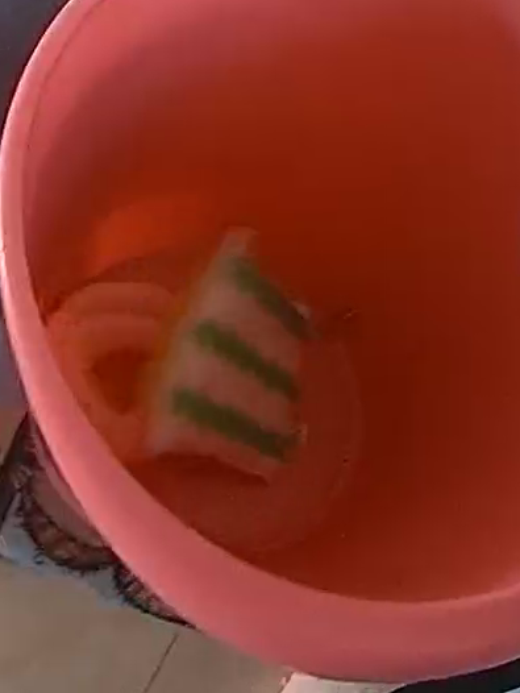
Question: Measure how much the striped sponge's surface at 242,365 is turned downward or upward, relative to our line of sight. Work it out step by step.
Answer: Normal (right, down, forward): (0.83, -0.07, -0.56)
Result: 5° upward

